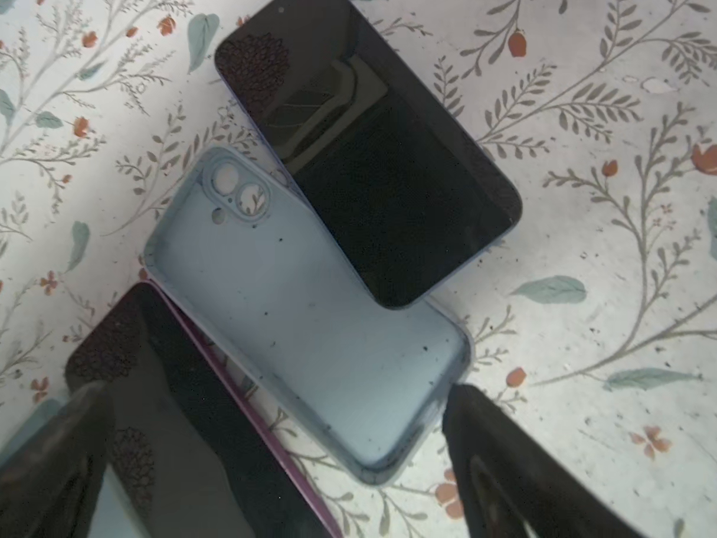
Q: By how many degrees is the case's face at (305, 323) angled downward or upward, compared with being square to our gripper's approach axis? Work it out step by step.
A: Normal (right, down, forward): (-0.08, 0.01, -1.00)
Fingers: (-0.18, -0.62, 0.77)
Result: Up by 38 degrees
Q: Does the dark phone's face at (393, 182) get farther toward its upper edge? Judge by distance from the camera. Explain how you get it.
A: Normal (right, down, forward): (-0.02, -0.08, -1.00)
Result: Yes
